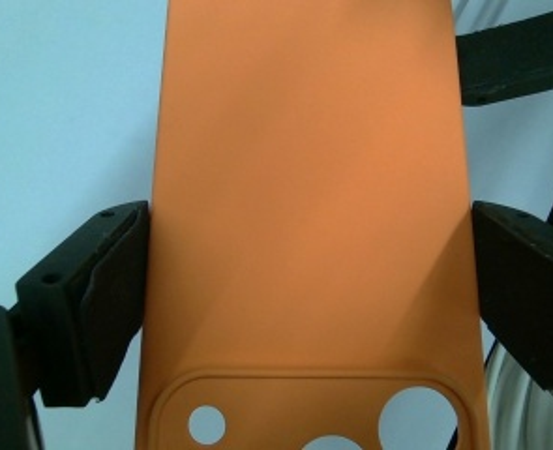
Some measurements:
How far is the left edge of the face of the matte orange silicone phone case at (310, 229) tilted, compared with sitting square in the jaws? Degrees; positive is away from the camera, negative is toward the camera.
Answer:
0
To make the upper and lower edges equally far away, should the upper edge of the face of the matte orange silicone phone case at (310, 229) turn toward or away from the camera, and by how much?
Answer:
turn it 8 degrees toward the camera
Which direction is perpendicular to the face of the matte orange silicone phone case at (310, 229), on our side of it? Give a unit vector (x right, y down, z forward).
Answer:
(-0.01, -0.15, -0.99)
